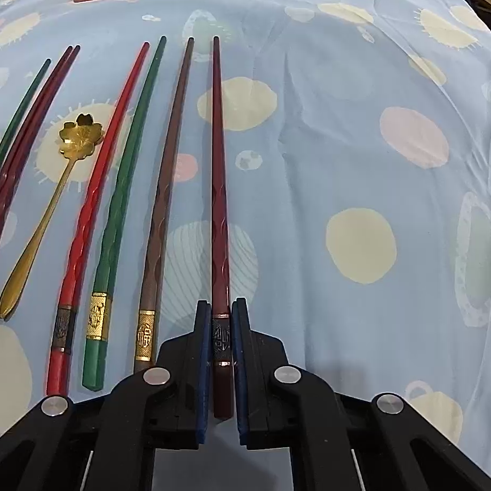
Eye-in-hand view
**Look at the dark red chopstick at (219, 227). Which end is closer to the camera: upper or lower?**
Lower

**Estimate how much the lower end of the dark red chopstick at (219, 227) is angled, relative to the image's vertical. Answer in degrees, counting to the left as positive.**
-1

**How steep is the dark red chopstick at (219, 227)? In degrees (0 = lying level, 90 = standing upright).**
3°

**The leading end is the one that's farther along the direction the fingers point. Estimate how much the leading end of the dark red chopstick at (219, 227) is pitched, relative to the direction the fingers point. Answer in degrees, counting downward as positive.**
-45

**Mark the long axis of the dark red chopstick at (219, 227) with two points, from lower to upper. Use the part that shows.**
(224, 419) and (215, 36)

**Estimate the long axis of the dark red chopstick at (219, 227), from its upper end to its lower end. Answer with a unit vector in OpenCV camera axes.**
[0.06, 0.89, -0.46]

